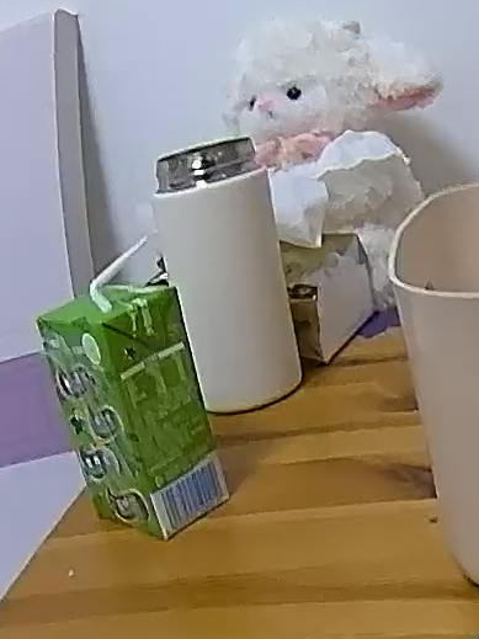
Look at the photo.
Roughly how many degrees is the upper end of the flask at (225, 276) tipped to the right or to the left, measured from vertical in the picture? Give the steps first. Ends: upper (195, 145); lower (258, 409)
Result: To the left by 13°.
